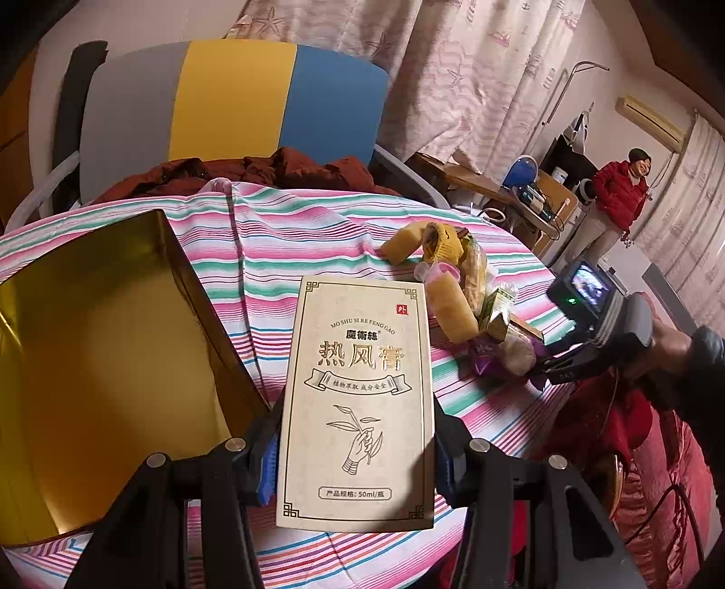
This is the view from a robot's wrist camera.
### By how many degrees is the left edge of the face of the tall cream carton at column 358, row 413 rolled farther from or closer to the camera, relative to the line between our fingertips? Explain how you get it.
Normal (right, down, forward): x=0.07, y=-0.58, z=-0.81
Line between the fingertips: x=1.00, y=0.01, z=0.03
Result: Closer by 2°

